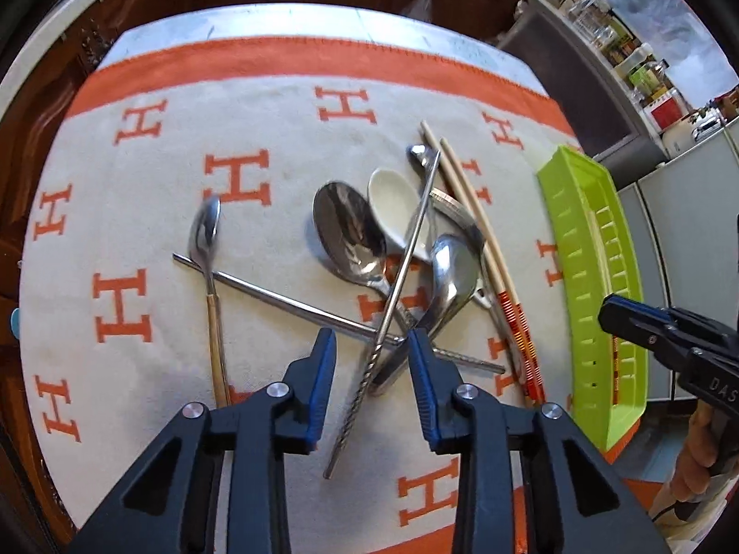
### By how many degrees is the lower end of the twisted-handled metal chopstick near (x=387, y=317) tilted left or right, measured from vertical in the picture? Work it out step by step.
Ends: lower (x=326, y=478); upper (x=439, y=150)
Result: 19° left

